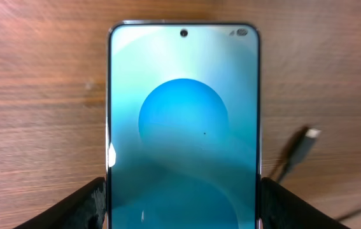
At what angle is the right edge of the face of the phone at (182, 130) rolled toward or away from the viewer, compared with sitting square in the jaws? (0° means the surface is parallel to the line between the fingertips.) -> Away from the viewer by 2°
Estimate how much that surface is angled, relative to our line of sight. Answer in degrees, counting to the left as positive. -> -2
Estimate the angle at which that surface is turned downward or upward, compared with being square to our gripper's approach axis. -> Upward by 23°
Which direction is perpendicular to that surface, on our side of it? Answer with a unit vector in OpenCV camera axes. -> (0.02, 0.05, -1.00)
